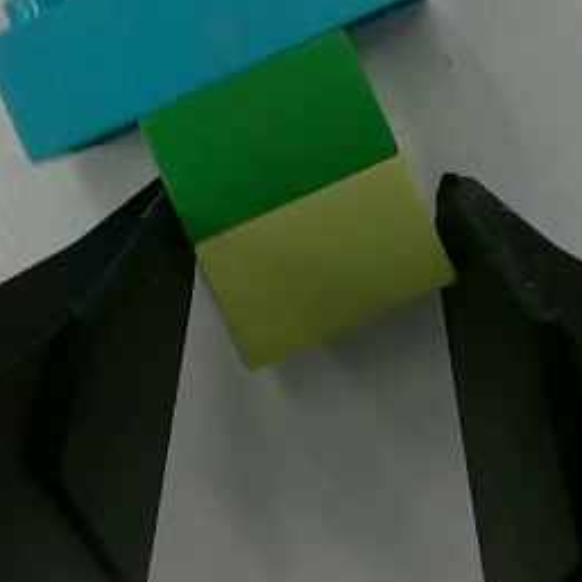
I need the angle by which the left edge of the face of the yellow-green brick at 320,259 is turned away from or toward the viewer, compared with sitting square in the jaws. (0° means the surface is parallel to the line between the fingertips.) 1° away.
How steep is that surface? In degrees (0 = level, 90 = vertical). 0°.
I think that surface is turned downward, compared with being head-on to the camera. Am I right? Yes.
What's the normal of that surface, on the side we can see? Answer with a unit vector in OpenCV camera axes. (-0.07, 0.23, -0.97)
